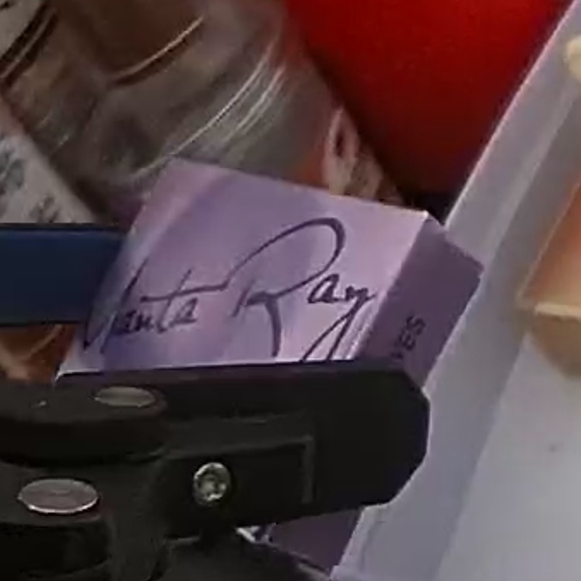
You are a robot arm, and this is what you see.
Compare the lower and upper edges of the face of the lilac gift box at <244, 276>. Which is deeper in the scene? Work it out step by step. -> Normal (right, down, forward): [-0.70, -0.46, -0.55]
Result: the upper edge
